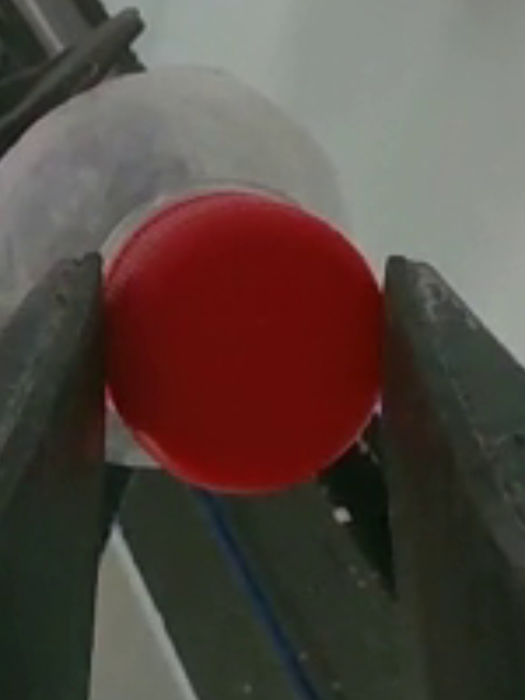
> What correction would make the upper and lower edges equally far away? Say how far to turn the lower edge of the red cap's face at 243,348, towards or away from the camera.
turn it towards the camera by 14 degrees
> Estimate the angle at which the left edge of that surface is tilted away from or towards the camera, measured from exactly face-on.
towards the camera by 5 degrees
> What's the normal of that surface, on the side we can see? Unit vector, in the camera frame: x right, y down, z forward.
x=0.10, y=0.24, z=-0.97
